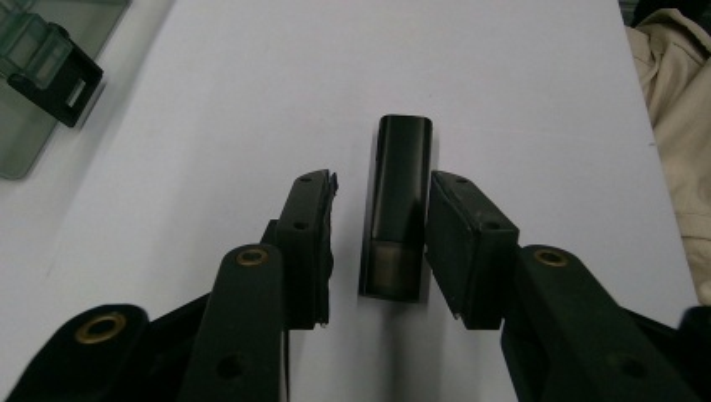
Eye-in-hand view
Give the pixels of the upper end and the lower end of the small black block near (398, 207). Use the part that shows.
(409, 115) and (388, 299)
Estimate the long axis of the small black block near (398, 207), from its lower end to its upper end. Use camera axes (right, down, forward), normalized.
x=0.15, y=-0.91, z=0.38
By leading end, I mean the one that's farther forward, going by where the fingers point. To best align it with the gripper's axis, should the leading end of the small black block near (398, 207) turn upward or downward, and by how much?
Turn it 50 degrees downward.
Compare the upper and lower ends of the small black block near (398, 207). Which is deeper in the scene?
The upper end.
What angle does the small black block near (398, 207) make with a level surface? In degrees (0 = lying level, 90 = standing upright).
2 degrees.
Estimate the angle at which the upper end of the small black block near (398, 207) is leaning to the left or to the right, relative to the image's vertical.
6 degrees to the right.
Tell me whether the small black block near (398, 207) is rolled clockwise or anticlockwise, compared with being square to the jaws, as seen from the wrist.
Clockwise.
